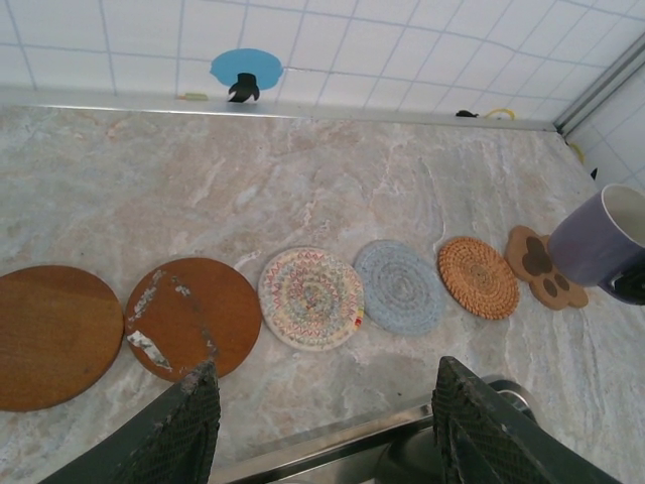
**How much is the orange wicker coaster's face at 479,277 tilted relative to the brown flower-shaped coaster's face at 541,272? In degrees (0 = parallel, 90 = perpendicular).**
1 degree.

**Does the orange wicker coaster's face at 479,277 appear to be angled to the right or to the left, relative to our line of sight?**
Right.

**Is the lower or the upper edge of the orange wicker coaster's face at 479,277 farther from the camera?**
Upper.

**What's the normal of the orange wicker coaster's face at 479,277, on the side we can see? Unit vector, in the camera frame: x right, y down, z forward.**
(0.32, -0.53, -0.79)

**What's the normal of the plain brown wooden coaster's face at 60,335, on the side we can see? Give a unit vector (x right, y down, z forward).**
(0.30, -0.50, -0.81)

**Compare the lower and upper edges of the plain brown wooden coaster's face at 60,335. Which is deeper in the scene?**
Upper.

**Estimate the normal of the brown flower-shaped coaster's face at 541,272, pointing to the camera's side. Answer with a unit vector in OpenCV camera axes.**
(0.31, -0.52, -0.79)

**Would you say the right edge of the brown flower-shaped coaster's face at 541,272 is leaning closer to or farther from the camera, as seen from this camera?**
Farther.

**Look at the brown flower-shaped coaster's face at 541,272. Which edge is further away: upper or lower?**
Upper.

